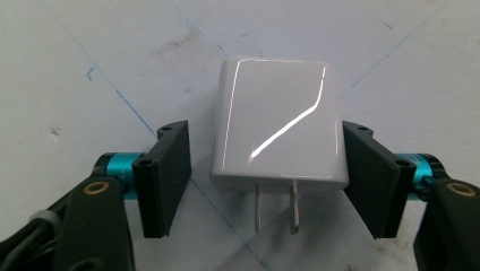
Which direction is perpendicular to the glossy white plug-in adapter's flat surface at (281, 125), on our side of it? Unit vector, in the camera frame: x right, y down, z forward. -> [0.04, -0.32, -0.95]
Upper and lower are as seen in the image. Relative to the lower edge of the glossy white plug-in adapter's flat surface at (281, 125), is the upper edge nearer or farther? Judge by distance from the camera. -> farther
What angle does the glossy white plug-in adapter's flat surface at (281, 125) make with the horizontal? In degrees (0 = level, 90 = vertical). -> 4°
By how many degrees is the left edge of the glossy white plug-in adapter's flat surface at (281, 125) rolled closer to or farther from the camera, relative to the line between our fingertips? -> closer to the camera by 2°
